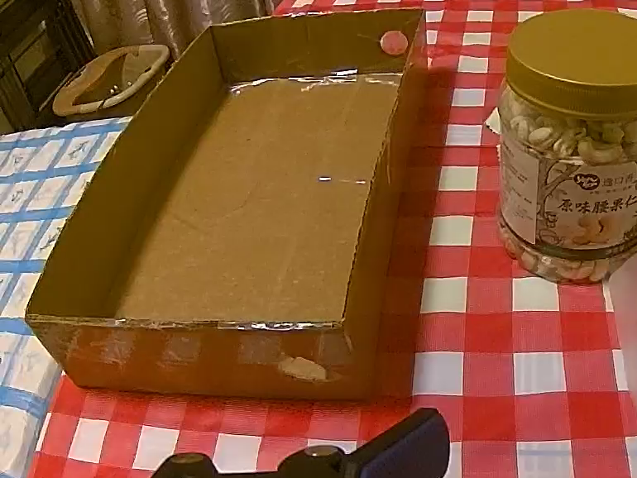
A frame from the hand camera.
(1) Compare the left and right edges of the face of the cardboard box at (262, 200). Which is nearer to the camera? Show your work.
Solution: Normal (right, down, forward): x=-0.23, y=-0.70, z=-0.67
Result: Right
